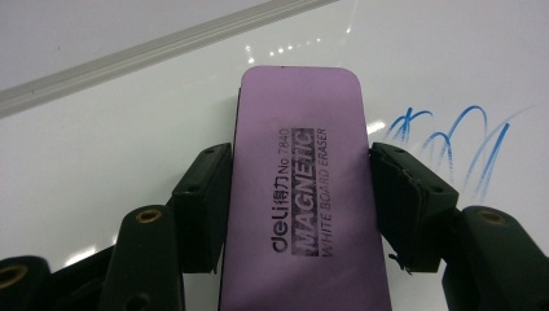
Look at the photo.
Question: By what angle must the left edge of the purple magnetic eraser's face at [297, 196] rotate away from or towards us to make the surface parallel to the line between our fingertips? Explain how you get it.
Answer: Normal (right, down, forward): x=0.02, y=-0.41, z=-0.91
Line between the fingertips: x=1.00, y=0.01, z=0.00
Result: turn it away from us by 1 degree

